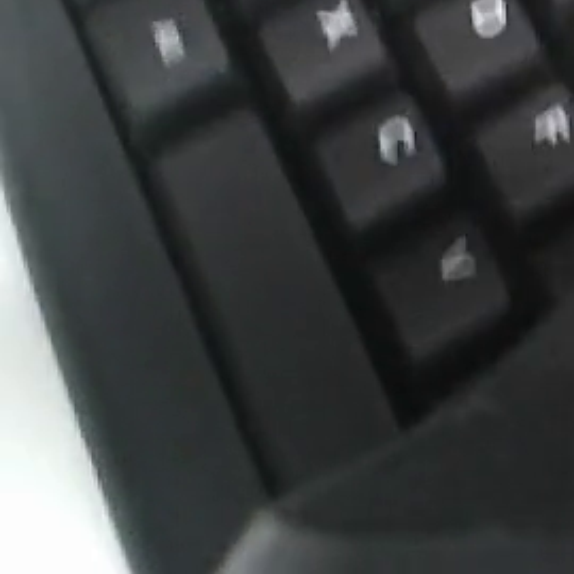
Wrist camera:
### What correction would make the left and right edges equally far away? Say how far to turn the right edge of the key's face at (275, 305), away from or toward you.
Turn it away from me by 23 degrees

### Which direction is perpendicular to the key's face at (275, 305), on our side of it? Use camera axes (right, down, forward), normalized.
[-0.38, -0.06, -0.92]

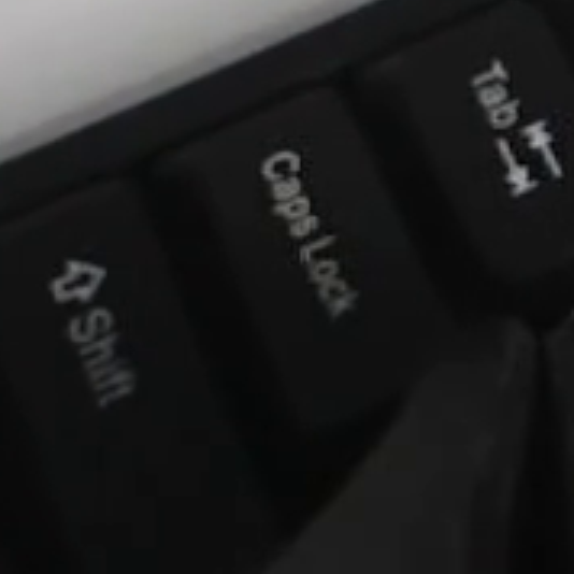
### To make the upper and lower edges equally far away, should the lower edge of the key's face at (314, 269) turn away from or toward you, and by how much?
Turn it away from me by 17 degrees

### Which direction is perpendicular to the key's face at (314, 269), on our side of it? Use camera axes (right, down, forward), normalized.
[-0.14, -0.28, -0.95]

